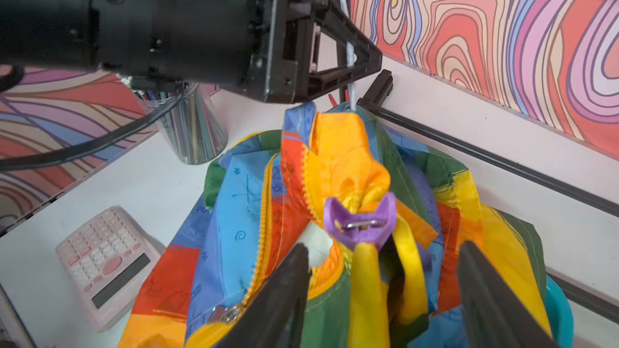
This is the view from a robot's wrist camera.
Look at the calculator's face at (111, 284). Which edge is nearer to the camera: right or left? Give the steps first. Normal (right, down, forward): [-0.17, -0.52, -0.84]
Result: right
